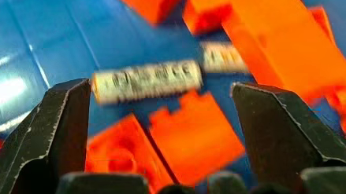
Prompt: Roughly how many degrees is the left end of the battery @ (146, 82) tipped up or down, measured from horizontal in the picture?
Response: Down by 10°.

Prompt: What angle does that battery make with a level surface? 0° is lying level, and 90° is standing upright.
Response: 0°.

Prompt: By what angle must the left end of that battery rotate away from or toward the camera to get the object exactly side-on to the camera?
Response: Turn it away from the camera by 8°.

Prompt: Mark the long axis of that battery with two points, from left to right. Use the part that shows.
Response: (93, 92) and (201, 72)

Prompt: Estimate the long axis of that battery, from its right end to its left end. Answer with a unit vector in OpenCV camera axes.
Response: [-0.96, 0.18, -0.20]

